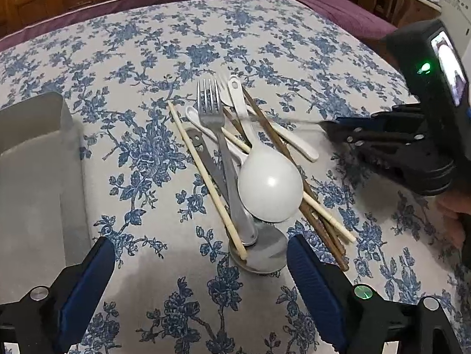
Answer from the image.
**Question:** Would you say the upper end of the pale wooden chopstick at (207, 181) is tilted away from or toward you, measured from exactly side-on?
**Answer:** away from me

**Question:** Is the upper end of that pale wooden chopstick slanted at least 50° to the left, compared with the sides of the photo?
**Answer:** no

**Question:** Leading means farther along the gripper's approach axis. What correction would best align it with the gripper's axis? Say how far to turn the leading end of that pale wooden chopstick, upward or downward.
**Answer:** turn it 35° downward

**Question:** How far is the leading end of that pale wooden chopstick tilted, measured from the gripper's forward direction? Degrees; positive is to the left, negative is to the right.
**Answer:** 25

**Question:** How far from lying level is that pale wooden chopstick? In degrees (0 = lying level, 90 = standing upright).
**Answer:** 3°

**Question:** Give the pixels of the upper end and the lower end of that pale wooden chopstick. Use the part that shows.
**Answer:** (167, 101) and (246, 260)

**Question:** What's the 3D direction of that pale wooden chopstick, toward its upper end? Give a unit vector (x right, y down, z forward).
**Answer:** x=-0.43, y=-0.73, z=0.53

